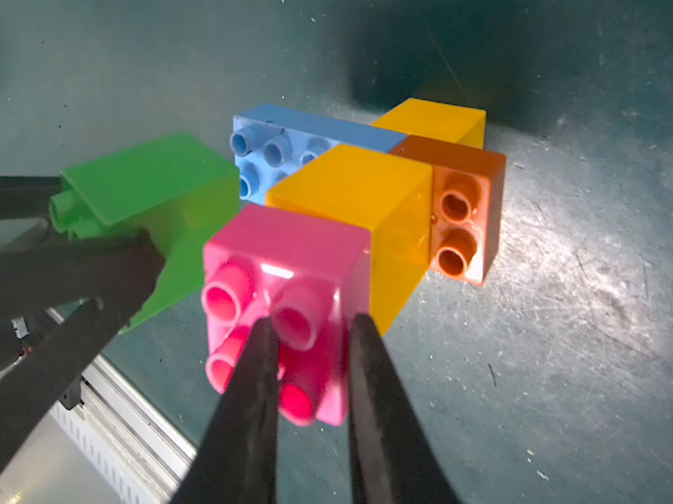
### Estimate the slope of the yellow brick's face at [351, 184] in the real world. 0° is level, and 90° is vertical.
87 deg

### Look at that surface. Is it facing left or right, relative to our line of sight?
right

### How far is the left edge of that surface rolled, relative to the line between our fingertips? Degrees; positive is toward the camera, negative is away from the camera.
2

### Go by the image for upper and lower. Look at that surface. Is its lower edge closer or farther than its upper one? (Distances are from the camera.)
closer

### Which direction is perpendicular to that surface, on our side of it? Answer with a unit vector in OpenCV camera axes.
[0.08, -0.81, -0.58]

